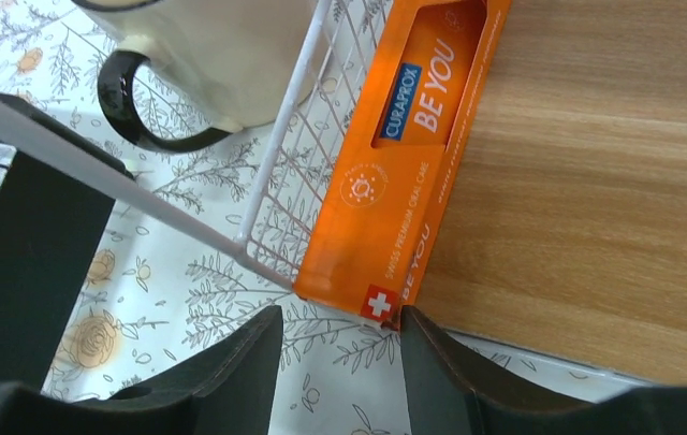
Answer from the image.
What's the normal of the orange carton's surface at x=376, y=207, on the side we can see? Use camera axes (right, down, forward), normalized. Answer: [-0.25, -0.34, -0.91]
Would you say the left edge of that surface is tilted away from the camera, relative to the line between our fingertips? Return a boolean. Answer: True
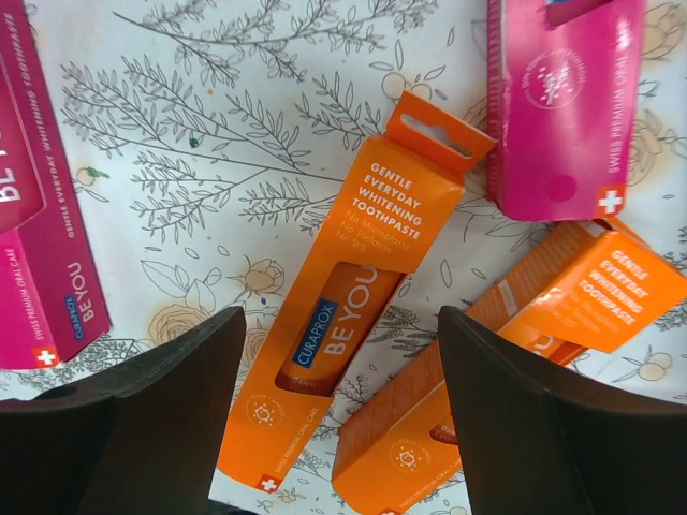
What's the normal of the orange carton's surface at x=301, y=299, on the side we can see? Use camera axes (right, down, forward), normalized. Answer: [-0.13, 0.31, -0.94]
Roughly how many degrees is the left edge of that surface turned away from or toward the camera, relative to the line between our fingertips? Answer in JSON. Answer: {"direction": "away", "degrees": 7}
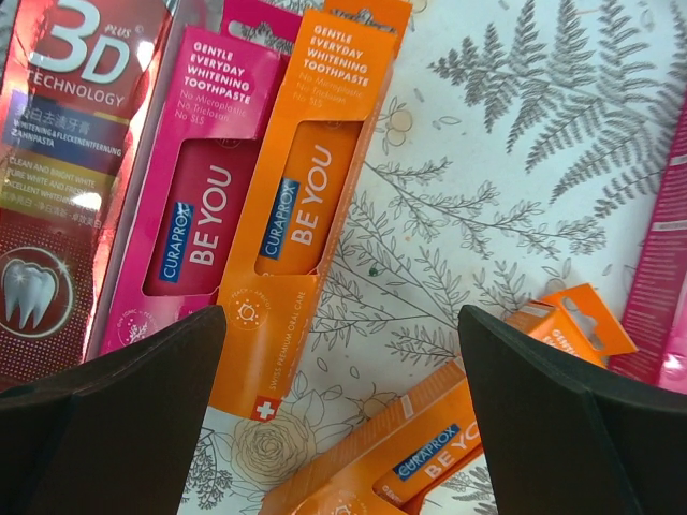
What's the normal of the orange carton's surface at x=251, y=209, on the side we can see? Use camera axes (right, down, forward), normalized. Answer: [0.02, 0.03, -1.00]
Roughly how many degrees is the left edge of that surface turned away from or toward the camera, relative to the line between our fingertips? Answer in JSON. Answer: {"direction": "toward", "degrees": 1}
